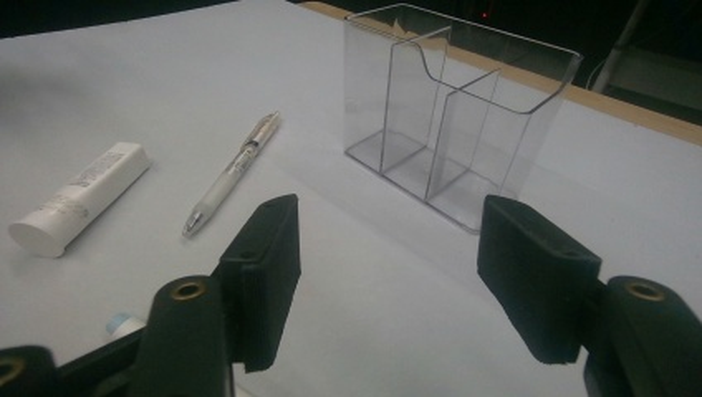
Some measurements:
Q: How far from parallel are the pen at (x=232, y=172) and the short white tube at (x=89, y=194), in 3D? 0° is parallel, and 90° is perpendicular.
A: 7 degrees
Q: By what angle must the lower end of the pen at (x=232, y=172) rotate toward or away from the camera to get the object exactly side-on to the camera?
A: Turn it away from the camera by 44 degrees
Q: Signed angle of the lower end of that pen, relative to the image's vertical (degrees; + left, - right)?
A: 38
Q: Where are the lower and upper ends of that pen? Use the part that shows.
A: (x=184, y=235) and (x=278, y=113)
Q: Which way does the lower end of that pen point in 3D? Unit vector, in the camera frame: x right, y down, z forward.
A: x=-0.22, y=0.65, z=-0.73
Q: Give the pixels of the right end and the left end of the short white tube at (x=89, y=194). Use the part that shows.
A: (x=142, y=146) and (x=26, y=249)
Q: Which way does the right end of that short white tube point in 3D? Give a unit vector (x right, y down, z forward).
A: x=0.12, y=-0.62, z=0.78
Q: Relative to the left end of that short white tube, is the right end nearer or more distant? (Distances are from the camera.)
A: More distant
